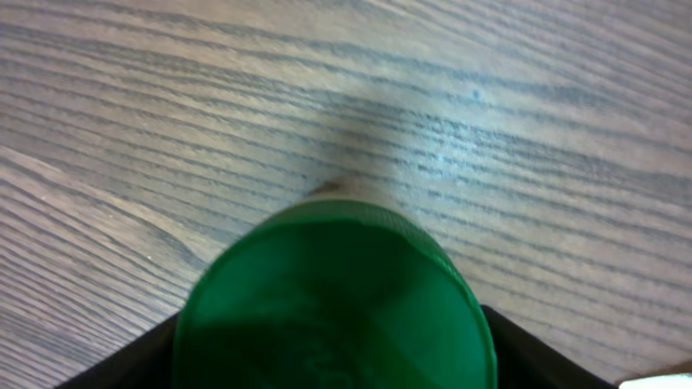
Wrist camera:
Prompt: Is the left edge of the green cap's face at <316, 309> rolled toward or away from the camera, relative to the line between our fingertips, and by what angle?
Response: 1° away

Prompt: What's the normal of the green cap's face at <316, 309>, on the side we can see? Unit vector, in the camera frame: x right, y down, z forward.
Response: x=-0.01, y=-0.04, z=-1.00

